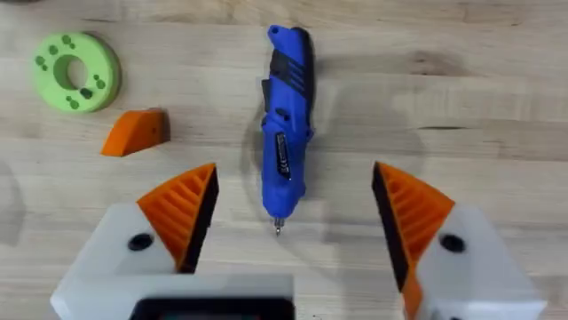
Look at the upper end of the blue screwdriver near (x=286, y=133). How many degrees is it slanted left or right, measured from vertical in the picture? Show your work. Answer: Ends: upper (x=293, y=26); lower (x=280, y=236)
Result: 4° right
